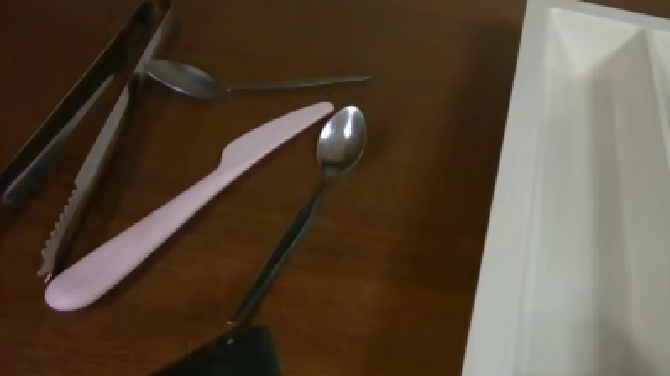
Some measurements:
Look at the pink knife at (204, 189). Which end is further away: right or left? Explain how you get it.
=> Ends: left (55, 308); right (321, 93)
Axis, right to left (right, down, forward): [-0.54, 0.61, -0.58]
Result: Right
